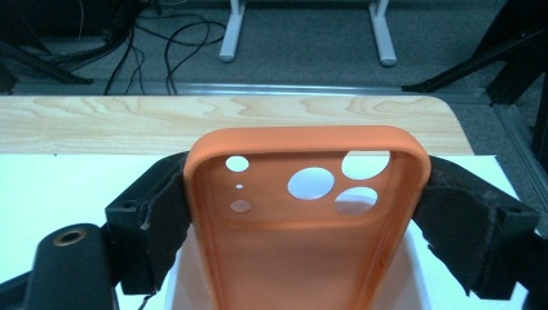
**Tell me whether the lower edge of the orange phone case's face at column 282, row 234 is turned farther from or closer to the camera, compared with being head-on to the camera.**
farther

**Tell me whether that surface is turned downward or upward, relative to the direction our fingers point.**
down

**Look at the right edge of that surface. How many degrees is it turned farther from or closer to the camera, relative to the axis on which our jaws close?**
farther by 1°

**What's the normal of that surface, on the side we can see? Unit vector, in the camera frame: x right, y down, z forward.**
x=0.03, y=0.51, z=-0.86

